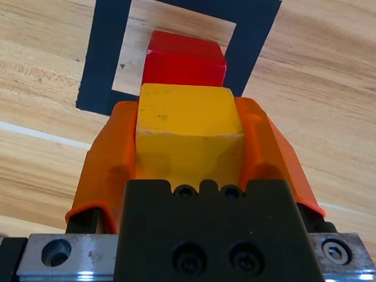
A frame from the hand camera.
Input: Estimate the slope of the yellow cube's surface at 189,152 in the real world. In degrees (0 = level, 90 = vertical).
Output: 3 degrees
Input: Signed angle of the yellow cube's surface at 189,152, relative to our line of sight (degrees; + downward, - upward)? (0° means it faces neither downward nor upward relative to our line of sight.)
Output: 35
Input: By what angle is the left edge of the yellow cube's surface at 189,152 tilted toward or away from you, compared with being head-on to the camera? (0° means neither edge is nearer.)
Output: toward by 5 degrees
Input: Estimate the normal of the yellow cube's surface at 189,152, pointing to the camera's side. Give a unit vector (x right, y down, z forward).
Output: [0.06, 0.54, -0.84]
